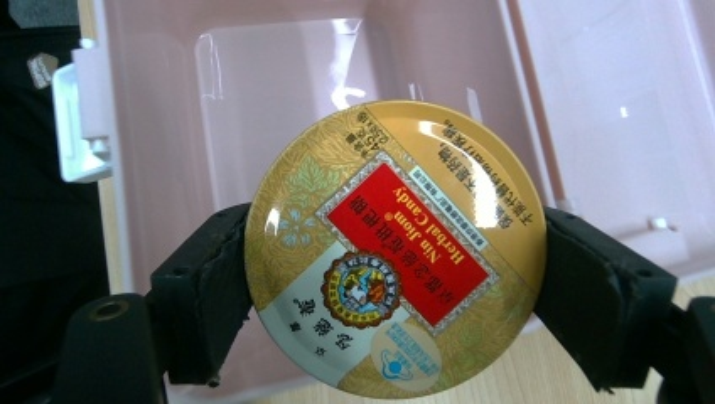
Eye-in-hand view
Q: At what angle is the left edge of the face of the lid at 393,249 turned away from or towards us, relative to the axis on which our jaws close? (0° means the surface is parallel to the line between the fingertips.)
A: Towards us by 2°
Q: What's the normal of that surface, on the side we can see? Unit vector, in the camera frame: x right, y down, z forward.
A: [0.04, 0.06, -1.00]
